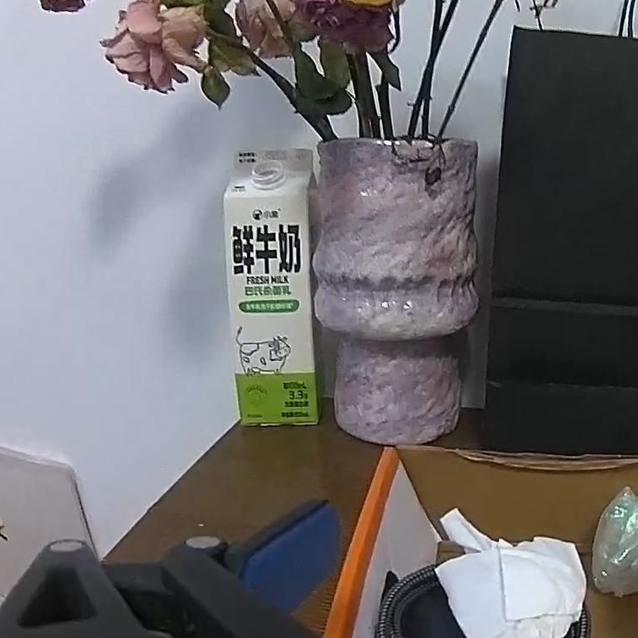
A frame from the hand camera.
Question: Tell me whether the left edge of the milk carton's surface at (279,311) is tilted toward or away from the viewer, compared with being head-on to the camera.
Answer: Away.

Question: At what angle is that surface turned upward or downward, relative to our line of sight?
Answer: Down by 14 degrees.

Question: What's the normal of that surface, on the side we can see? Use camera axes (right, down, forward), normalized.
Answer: [-0.12, 0.25, -0.96]

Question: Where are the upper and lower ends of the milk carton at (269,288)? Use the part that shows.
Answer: (266,150) and (281,426)

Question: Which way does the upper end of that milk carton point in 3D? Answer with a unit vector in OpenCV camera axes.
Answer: [-0.05, -0.97, -0.23]

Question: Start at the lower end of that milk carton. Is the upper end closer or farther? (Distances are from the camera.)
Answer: Closer.

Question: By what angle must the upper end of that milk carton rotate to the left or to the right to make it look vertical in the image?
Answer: Turn it right by 3 degrees.

